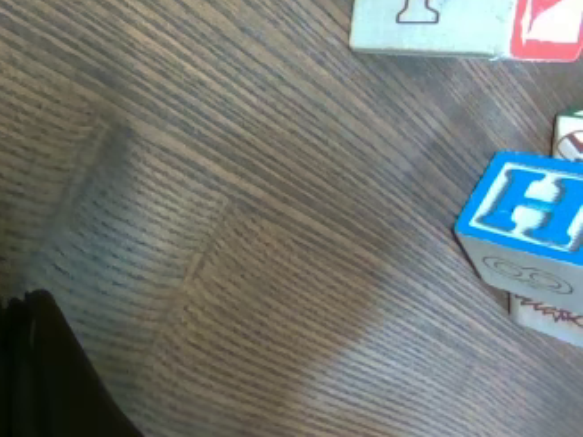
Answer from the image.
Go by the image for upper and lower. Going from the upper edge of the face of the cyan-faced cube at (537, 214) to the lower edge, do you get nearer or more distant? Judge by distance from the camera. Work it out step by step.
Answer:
Normal (right, down, forward): [-0.38, -0.51, -0.77]
Result: Nearer.
